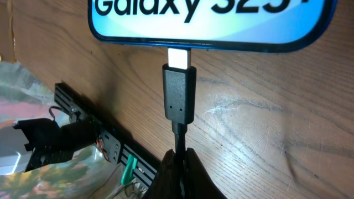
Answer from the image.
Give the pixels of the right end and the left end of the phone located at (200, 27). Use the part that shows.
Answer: (328, 28) and (89, 27)
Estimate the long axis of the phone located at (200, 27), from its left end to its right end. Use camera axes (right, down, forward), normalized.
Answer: x=0.91, y=0.16, z=-0.37
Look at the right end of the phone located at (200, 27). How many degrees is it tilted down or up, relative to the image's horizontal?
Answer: 0°.
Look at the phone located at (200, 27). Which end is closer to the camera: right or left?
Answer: Right.
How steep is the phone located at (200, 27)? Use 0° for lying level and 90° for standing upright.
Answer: 9°.
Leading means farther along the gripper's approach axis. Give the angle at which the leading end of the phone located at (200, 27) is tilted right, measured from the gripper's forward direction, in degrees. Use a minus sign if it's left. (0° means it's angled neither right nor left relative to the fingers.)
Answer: -66
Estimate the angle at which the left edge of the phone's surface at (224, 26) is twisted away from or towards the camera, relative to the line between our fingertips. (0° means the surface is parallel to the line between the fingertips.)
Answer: 24° away.
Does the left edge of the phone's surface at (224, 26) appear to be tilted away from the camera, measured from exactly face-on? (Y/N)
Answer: Y
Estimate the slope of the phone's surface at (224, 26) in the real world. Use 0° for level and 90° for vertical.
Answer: 9°.
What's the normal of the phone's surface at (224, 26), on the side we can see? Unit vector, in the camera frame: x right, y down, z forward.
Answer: x=-0.41, y=0.24, z=-0.88
